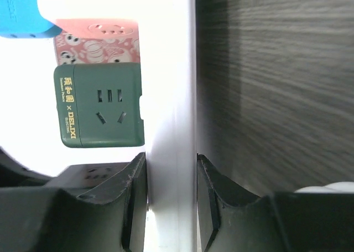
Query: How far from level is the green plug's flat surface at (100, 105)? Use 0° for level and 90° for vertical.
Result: 69 degrees
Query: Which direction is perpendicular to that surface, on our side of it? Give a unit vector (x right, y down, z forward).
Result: (-0.04, 0.18, -0.98)
